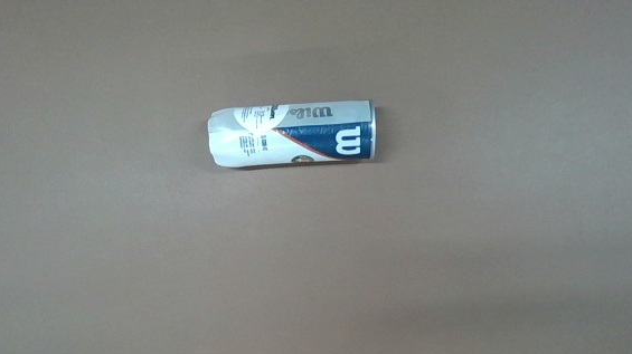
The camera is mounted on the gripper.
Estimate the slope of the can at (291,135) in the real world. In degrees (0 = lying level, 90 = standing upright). 1 degree
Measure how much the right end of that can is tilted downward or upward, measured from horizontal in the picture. 5 degrees up
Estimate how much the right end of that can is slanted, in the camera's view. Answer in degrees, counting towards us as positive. 5
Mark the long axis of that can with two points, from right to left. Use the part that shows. (374,129) and (208,142)
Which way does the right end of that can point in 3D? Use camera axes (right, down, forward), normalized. (1.00, -0.07, -0.04)
